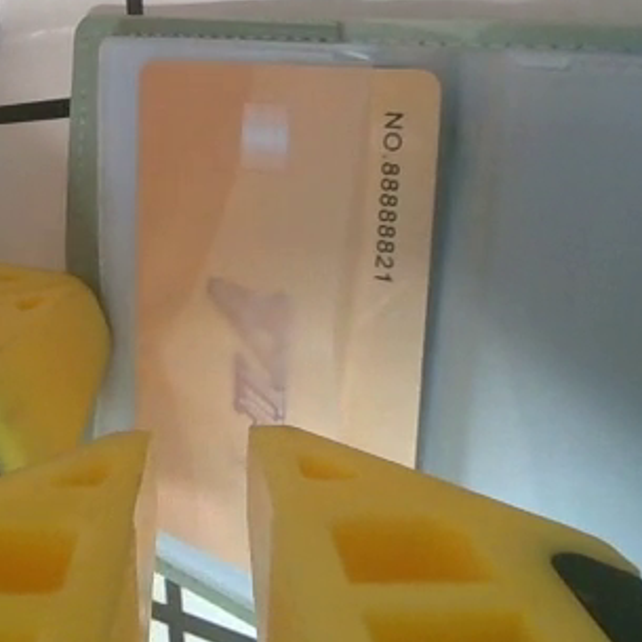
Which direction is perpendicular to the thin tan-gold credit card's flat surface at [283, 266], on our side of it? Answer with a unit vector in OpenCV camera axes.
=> x=-0.47, y=0.22, z=-0.86
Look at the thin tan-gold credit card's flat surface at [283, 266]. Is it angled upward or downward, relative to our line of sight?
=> Downward.
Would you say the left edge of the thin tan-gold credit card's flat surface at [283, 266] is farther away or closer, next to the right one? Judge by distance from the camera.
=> Farther away.
